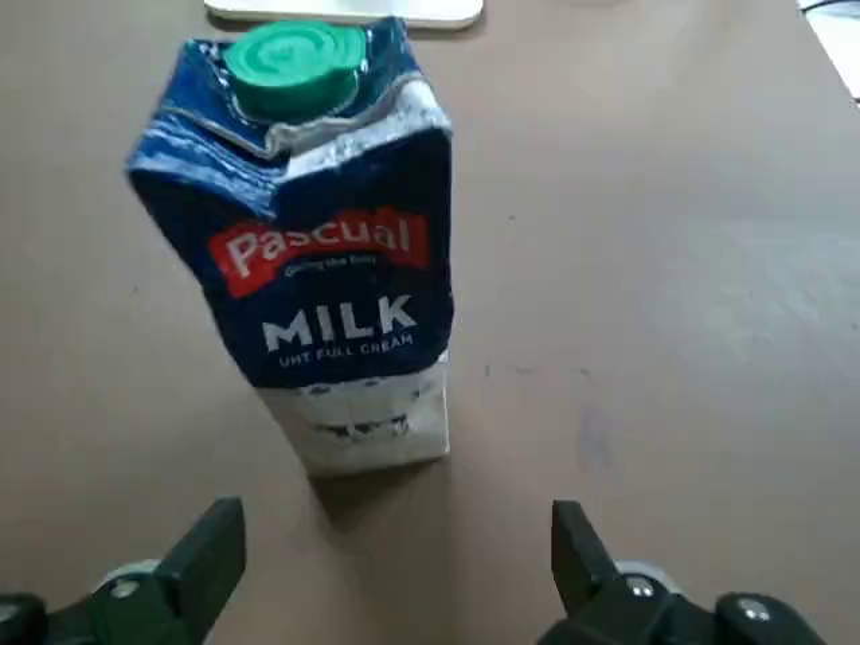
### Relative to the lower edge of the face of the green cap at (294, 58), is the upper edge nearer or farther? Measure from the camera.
Farther

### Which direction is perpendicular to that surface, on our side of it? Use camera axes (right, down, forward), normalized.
(-0.05, -0.55, -0.84)

